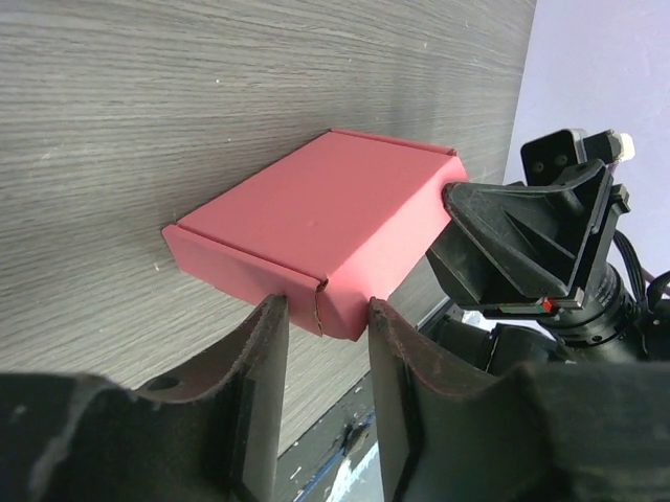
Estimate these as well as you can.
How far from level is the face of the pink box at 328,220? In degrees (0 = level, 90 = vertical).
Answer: 87°
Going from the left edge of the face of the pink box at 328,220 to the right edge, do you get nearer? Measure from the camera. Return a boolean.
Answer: true
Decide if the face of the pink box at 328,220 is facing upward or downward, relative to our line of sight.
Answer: upward
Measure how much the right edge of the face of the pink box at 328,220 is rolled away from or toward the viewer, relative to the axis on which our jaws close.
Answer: toward the viewer by 5°
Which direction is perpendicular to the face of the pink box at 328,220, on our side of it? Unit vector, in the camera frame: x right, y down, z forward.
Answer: (-0.08, -0.81, -0.58)
